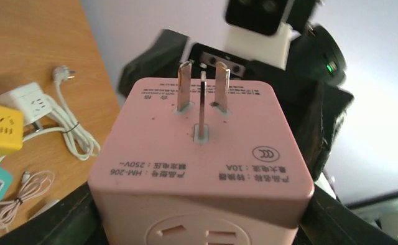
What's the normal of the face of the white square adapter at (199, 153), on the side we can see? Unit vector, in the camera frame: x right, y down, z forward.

[0.03, -0.76, -0.65]

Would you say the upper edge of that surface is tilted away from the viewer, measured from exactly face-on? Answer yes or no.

Yes

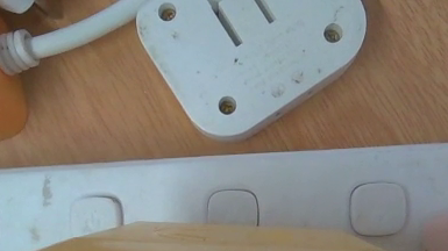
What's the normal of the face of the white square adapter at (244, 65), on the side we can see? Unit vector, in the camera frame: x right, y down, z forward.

[-0.09, -0.24, -0.97]

